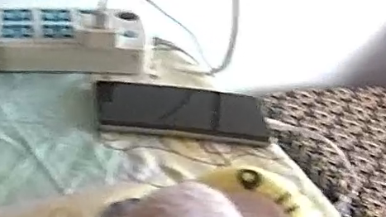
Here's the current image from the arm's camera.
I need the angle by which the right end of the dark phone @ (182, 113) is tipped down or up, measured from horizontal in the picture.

8 degrees down

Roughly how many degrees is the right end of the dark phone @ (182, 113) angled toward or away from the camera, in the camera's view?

10 degrees away

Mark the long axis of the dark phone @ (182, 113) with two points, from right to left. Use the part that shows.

(270, 127) and (93, 103)

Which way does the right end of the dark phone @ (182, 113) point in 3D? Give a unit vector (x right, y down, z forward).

(0.98, 0.10, 0.18)

